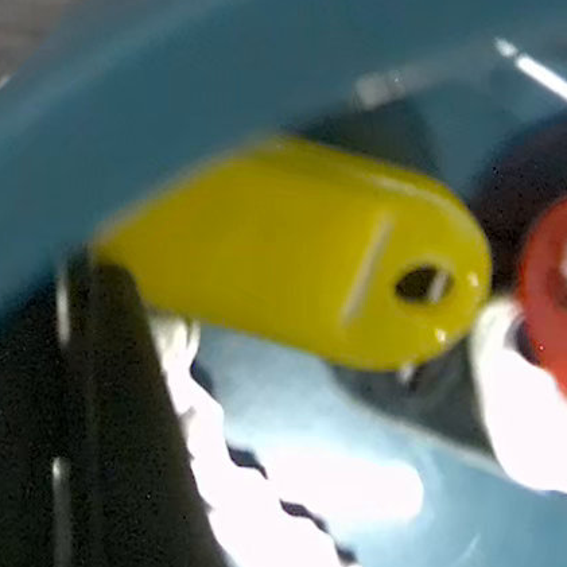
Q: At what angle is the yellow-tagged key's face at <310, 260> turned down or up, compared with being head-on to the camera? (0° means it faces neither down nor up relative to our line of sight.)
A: down by 33°
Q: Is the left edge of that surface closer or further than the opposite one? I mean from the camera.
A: closer
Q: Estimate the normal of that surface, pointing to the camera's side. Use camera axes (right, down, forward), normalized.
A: x=0.24, y=0.54, z=-0.81
